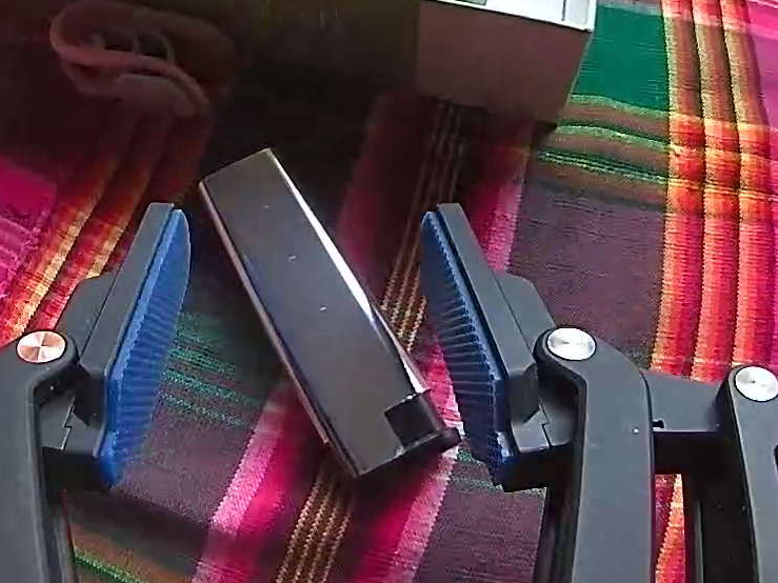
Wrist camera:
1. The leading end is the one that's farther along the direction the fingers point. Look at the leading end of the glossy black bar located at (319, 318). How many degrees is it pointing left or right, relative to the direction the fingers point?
31° left.
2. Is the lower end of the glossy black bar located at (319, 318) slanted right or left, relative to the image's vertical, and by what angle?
30° right.
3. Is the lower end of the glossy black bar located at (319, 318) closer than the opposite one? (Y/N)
Y
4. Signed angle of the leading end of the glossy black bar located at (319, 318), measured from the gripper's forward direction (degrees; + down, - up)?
-32
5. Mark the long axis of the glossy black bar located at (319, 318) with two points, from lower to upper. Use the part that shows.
(410, 470) and (232, 162)
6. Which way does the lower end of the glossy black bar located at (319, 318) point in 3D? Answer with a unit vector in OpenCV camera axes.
(0.52, 0.81, -0.28)
